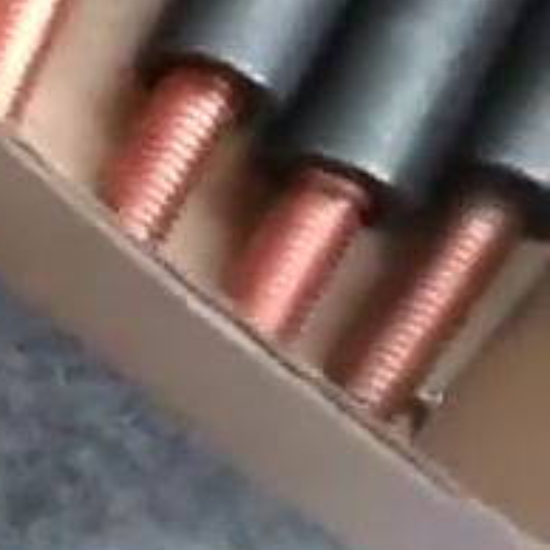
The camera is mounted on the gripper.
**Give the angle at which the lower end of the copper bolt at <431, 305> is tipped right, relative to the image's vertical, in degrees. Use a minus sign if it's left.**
-36

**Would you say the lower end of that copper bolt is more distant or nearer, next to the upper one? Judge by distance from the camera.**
nearer

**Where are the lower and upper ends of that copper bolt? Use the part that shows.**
<357, 406> and <507, 200>

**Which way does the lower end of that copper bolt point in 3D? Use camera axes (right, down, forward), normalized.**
x=-0.53, y=0.81, z=-0.26

